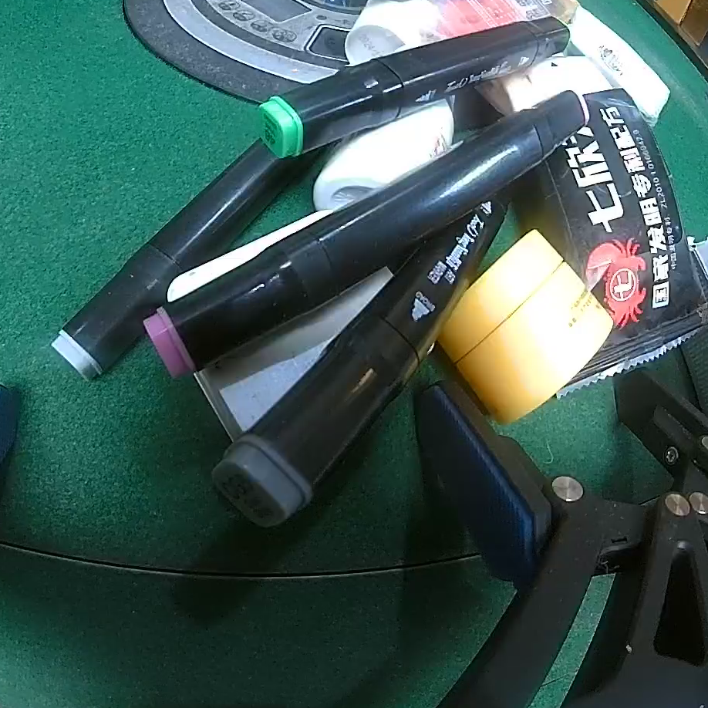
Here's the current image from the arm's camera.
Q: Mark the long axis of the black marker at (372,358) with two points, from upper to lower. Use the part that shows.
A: (490,196) and (235,506)
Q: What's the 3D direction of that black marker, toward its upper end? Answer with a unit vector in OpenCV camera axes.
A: [0.55, -0.63, 0.55]
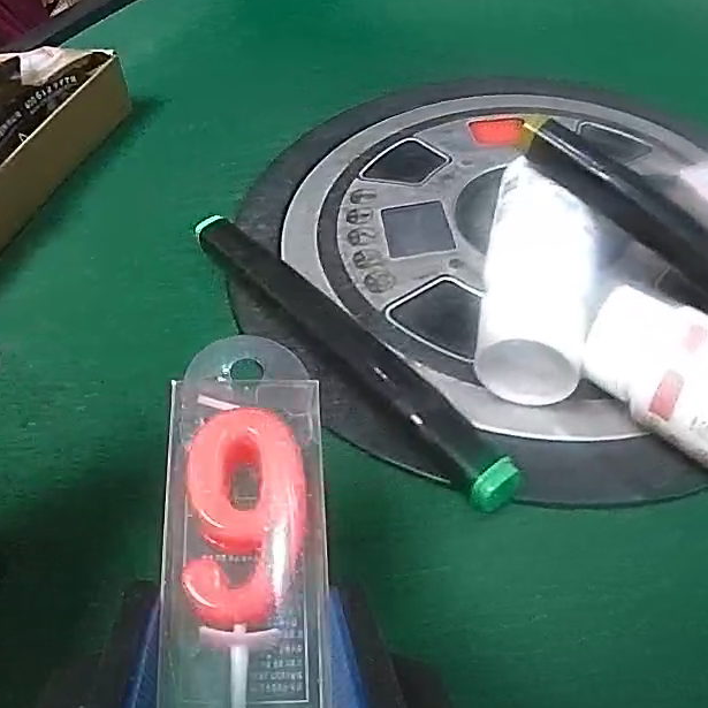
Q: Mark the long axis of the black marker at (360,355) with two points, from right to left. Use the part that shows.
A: (513,496) and (202,220)
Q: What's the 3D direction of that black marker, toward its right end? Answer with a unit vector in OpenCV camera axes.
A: [0.61, 0.55, -0.57]
